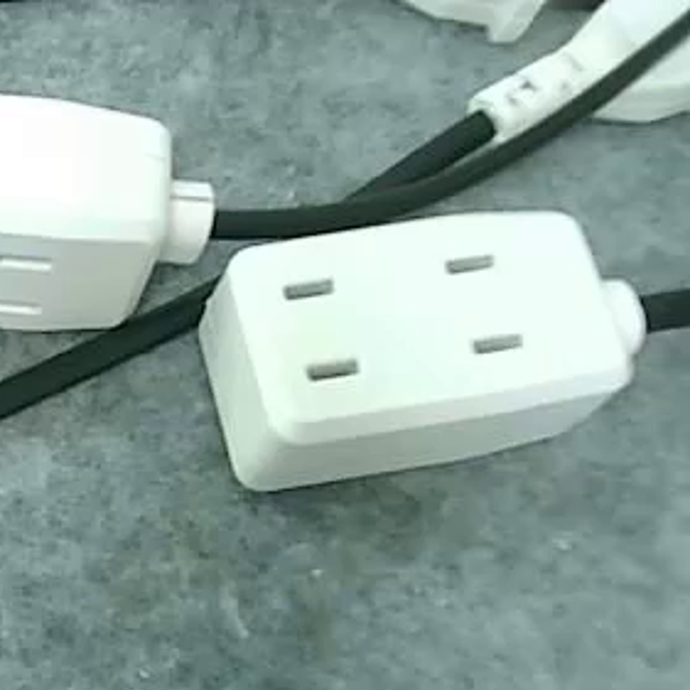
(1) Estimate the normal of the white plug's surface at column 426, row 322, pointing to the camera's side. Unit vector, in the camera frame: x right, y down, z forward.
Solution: (0.31, -0.47, -0.83)
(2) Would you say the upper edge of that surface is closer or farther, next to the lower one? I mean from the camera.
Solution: Farther
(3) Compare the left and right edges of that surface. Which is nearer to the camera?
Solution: The left edge
